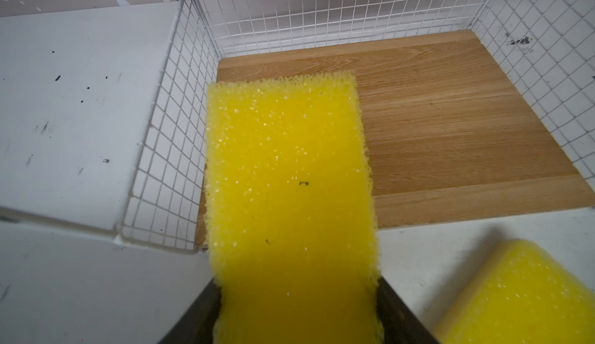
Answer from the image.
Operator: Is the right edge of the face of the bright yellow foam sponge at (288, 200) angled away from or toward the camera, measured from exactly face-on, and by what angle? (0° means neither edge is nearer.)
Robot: 0°
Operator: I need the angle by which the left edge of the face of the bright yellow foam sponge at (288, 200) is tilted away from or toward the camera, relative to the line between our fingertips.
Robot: 2° toward the camera
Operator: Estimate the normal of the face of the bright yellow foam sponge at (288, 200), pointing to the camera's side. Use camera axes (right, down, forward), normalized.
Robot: x=0.04, y=-0.13, z=-0.99
